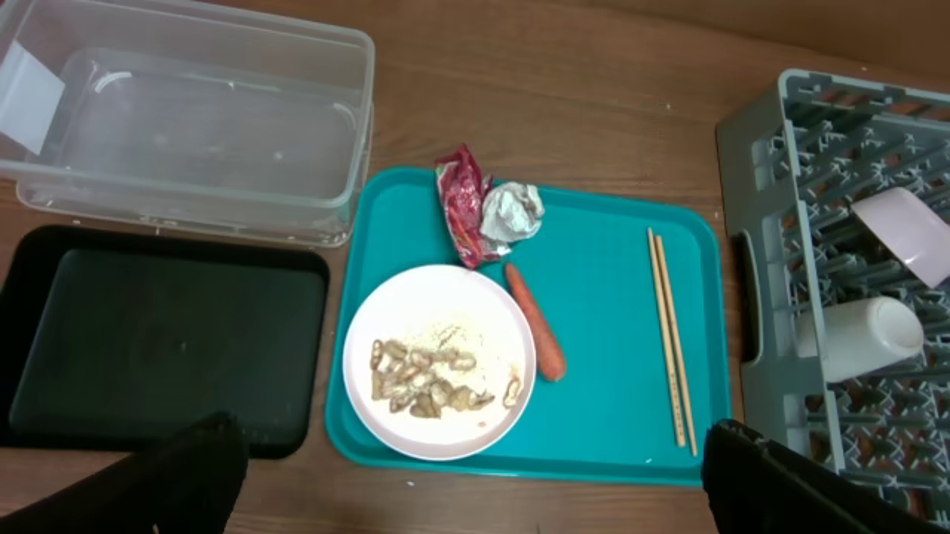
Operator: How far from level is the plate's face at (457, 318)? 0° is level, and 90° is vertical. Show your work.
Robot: Normal (right, down, forward): (0.14, -0.27, -0.95)
Up: (0.15, -0.29, -0.95)
Result: 1 deg
